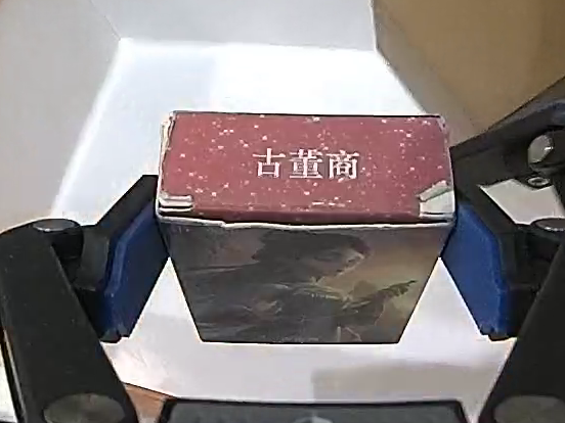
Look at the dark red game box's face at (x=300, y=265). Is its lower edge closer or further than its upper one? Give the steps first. Normal (right, down, forward): [-0.04, 0.86, -0.51]
Result: further
